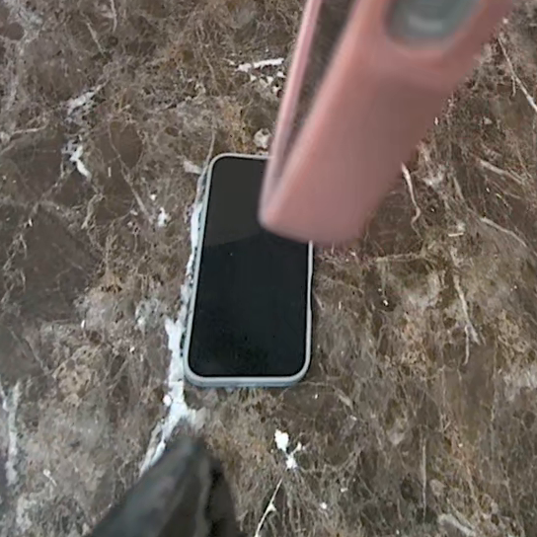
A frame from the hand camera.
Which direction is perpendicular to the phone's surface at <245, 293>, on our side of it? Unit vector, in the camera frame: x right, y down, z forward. (0.10, -0.44, -0.89)
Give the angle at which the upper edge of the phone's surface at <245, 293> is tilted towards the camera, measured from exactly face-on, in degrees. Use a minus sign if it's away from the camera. -24
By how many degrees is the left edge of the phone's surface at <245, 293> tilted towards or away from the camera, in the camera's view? towards by 5°
